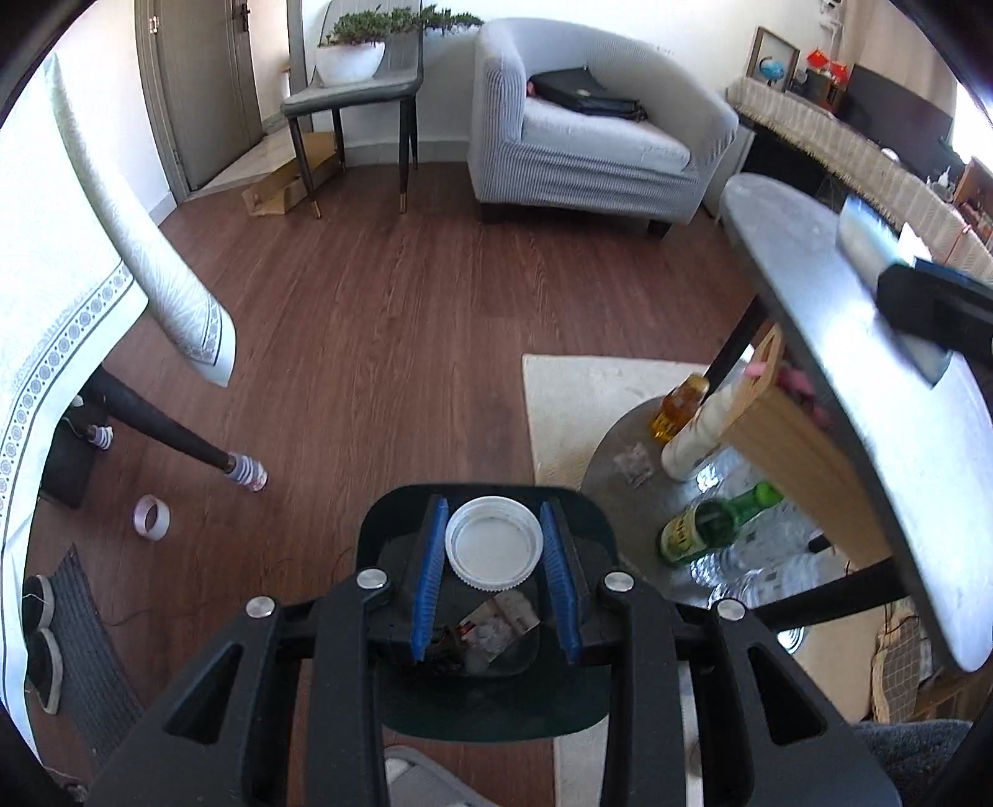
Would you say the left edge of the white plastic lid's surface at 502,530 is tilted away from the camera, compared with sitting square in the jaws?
no

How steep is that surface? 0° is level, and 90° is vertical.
9 degrees

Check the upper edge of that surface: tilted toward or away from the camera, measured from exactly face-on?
away from the camera

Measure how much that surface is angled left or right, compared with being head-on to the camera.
15 degrees right

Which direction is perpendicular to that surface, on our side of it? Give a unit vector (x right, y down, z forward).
x=0.23, y=-0.51, z=-0.83

